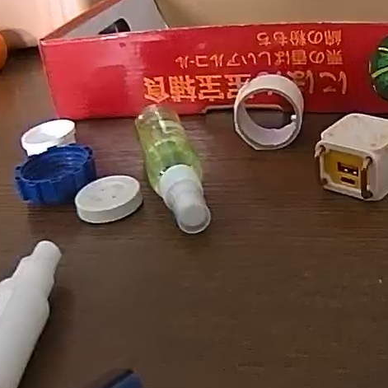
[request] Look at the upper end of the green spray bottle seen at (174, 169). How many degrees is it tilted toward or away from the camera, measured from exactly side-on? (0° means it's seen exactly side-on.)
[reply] 55 deg away from the camera
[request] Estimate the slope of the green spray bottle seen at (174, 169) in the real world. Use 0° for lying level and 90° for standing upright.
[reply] 9 deg
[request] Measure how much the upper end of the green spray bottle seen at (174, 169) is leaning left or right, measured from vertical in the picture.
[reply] 19 deg left
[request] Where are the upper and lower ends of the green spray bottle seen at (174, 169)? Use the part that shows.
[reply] (152, 104) and (197, 234)
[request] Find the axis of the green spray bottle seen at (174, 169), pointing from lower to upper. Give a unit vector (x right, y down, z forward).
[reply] x=-0.23, y=-0.59, z=0.78
